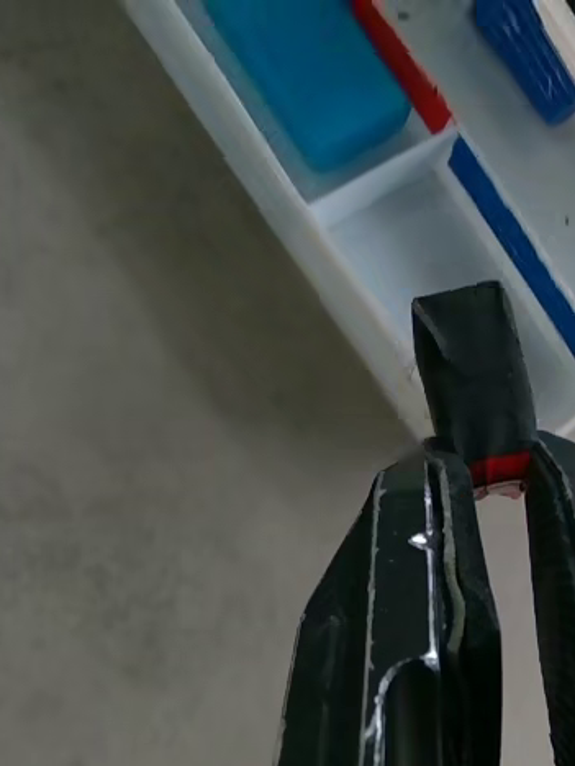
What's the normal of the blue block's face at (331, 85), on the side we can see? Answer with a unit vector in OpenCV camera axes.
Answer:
x=0.07, y=-0.19, z=-0.98
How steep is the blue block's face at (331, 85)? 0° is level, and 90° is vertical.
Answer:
2°
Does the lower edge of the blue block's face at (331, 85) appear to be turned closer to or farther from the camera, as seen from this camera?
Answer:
closer
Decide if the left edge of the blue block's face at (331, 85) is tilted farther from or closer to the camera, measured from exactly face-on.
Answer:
closer
